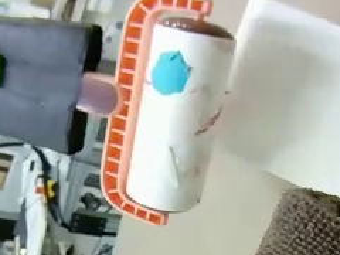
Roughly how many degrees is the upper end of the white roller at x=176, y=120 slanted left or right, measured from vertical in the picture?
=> 12° right.
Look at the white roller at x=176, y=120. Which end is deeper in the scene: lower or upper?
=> The lower end.
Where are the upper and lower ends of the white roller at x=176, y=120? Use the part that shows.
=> x=196, y=31 and x=157, y=210
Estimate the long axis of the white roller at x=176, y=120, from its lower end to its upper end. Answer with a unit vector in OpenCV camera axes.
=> (0.20, -0.94, -0.27)
